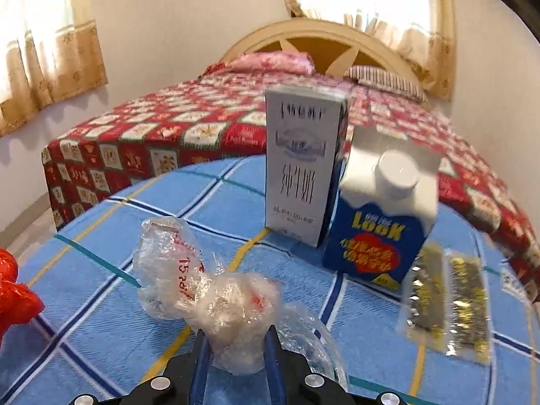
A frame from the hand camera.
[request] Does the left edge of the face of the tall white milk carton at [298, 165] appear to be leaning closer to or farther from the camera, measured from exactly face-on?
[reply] farther
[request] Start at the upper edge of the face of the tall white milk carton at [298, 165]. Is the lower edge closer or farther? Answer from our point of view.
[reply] farther
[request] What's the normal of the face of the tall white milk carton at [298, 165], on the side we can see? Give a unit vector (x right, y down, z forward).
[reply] [-0.44, 0.46, -0.77]
